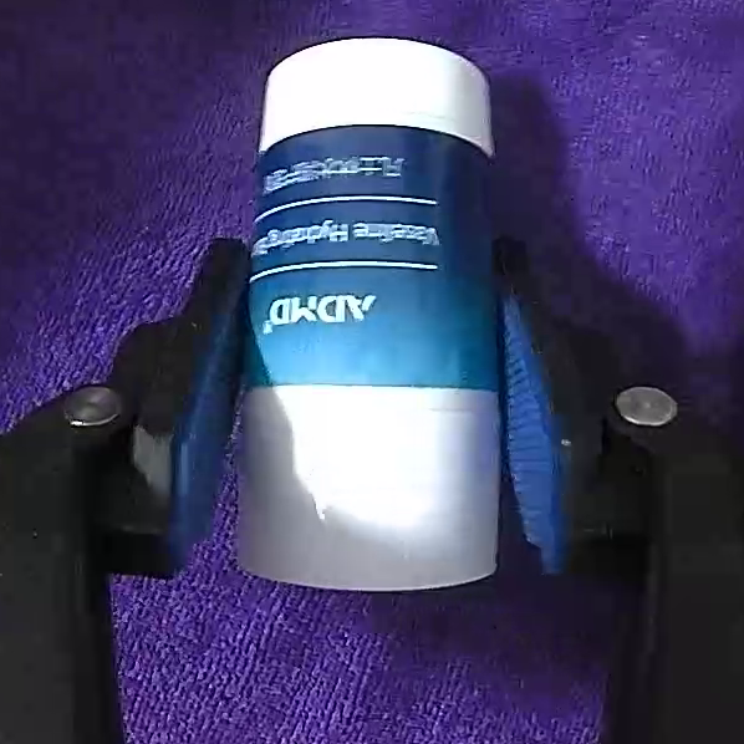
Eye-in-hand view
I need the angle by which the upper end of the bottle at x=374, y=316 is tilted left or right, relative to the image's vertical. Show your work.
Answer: Ends: upper x=380, y=39; lower x=366, y=590
Result: right by 1°
